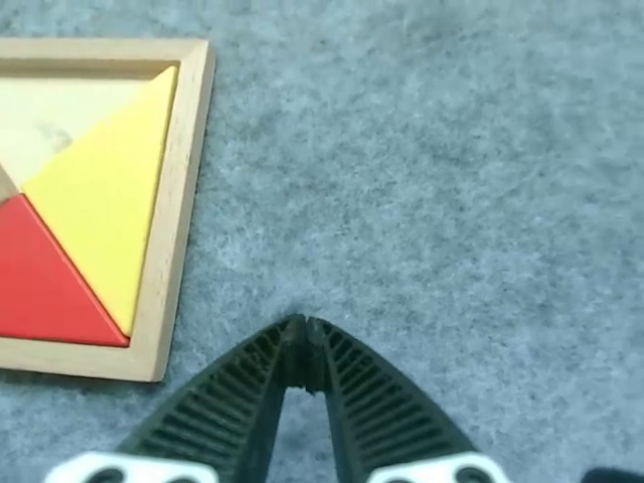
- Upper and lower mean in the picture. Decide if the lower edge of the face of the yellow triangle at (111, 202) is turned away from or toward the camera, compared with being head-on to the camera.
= toward the camera
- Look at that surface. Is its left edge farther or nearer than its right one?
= farther
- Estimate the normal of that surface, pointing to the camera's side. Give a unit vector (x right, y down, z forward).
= (-0.11, -0.24, -0.97)
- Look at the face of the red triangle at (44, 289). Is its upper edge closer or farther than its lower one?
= farther
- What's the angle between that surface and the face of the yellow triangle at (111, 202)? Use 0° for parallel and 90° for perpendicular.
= 1°
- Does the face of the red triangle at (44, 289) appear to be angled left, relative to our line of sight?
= yes
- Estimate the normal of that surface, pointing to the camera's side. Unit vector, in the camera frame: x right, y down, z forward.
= (-0.12, -0.23, -0.97)
